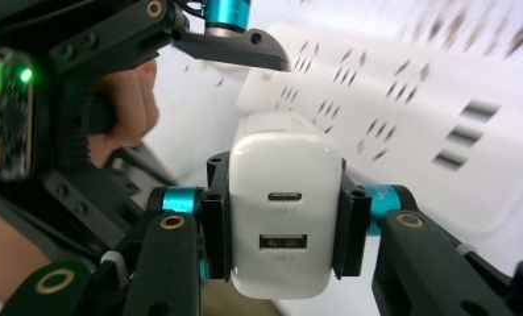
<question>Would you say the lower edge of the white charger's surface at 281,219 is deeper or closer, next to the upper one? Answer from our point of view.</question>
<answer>deeper</answer>
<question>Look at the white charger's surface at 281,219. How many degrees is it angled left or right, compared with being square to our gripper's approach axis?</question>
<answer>left by 3°</answer>
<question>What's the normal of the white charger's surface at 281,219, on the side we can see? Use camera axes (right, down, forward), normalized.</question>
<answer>(0.01, 0.22, -0.98)</answer>
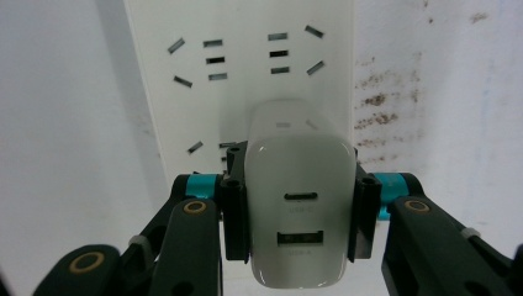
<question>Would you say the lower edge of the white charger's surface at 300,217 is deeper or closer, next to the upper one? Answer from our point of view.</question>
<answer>deeper</answer>
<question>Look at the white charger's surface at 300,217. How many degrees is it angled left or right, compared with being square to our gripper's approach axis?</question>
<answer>0°</answer>
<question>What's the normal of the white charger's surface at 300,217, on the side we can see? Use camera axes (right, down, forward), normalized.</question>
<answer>(0.01, 0.35, -0.94)</answer>
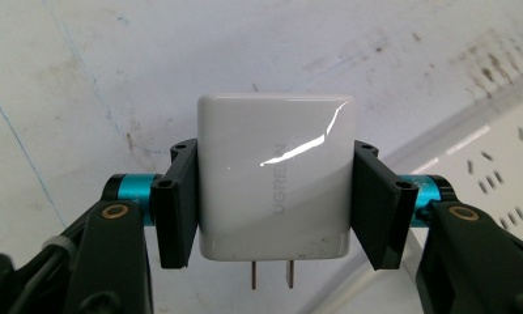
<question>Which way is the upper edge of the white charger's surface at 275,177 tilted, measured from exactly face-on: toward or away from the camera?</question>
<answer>toward</answer>
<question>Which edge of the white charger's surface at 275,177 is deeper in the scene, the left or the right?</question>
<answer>right</answer>
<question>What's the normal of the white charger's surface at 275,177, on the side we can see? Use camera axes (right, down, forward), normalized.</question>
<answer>(0.09, 0.08, -0.99)</answer>
